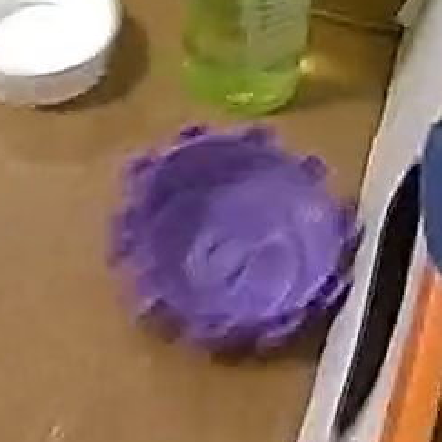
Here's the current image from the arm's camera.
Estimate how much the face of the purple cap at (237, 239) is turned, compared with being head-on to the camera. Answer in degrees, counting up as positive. 27
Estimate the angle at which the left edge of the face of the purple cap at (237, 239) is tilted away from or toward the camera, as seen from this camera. toward by 2°
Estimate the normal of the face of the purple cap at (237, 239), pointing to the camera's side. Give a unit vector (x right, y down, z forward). x=0.02, y=-0.47, z=-0.88
